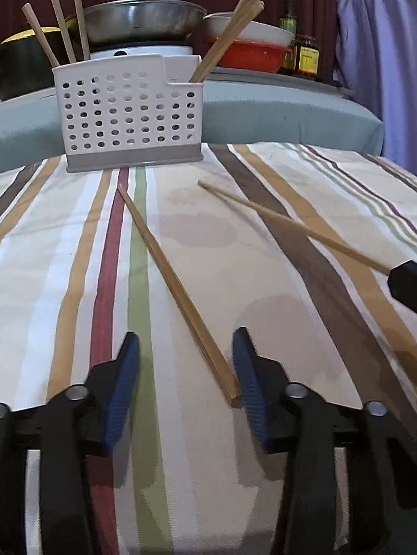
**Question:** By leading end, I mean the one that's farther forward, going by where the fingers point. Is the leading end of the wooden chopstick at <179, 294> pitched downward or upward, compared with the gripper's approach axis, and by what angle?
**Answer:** Upward by 25 deg

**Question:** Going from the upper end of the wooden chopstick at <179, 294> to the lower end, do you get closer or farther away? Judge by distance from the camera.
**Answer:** Closer

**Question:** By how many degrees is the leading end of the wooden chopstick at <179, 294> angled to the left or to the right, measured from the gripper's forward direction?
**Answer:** To the left by 24 deg

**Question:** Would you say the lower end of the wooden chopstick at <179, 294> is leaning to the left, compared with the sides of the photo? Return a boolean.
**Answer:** False

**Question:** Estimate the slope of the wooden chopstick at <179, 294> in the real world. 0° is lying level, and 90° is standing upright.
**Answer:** 1 deg

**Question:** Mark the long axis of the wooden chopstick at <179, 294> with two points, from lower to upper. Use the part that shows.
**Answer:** <240, 402> and <120, 185>

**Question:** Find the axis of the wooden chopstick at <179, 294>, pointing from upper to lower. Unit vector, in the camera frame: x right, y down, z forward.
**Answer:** [0.43, 0.62, -0.66]

